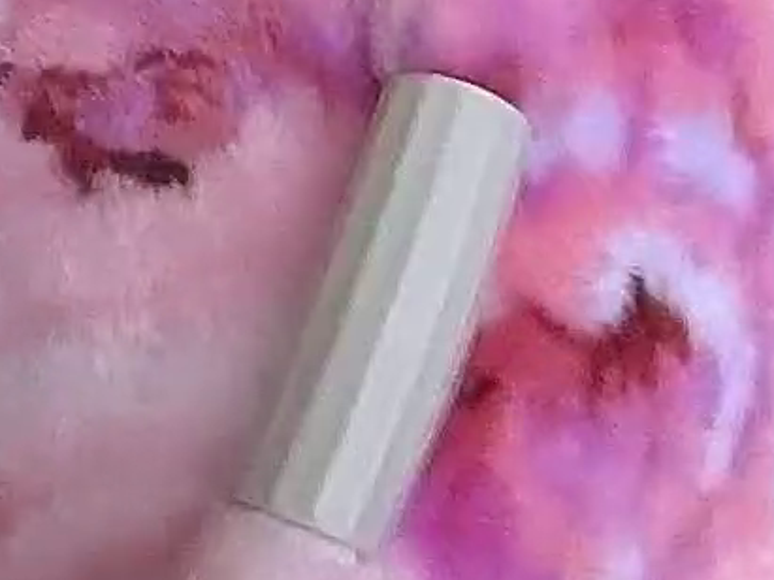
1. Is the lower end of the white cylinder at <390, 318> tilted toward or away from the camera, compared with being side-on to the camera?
Toward.
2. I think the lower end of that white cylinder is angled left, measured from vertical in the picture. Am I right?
Yes.
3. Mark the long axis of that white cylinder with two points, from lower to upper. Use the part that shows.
<296, 547> and <471, 84>
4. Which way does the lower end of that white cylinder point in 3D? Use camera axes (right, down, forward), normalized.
(-0.35, 0.91, -0.21)
